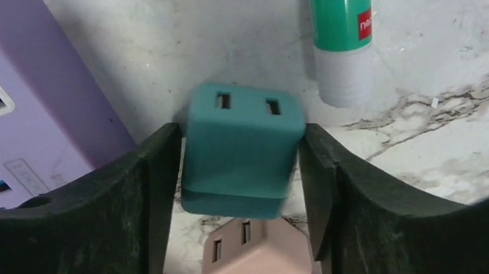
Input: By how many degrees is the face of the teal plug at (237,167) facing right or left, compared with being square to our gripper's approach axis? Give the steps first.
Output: Normal (right, down, forward): (0.06, 0.48, -0.88)
Fingers: (0.01, -0.85, 0.53)
Result: 5 degrees right
